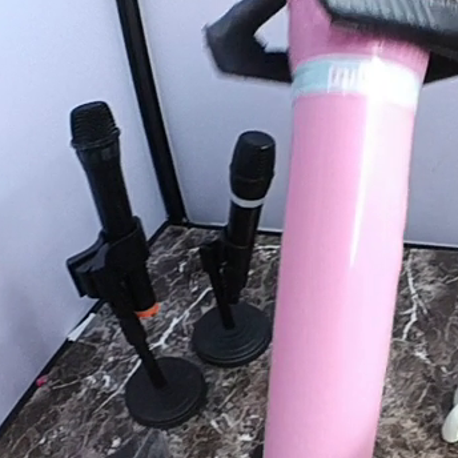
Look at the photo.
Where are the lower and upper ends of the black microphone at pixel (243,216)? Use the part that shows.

(230,303) and (257,131)

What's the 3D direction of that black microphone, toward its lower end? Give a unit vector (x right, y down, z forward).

[-0.10, 0.75, 0.66]

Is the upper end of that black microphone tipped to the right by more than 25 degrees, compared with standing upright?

no

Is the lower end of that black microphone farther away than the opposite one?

yes

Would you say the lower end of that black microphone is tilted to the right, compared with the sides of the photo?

no

